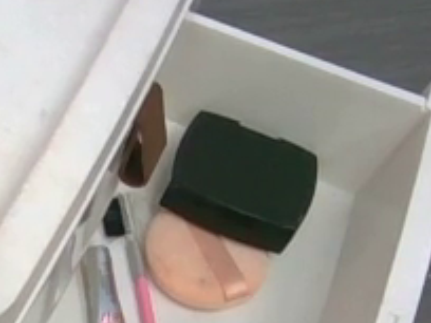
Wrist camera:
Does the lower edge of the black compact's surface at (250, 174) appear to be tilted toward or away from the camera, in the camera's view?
Toward
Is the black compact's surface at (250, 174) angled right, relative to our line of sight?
Yes
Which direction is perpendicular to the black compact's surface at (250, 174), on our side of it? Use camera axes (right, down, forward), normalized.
(0.35, -0.65, -0.68)
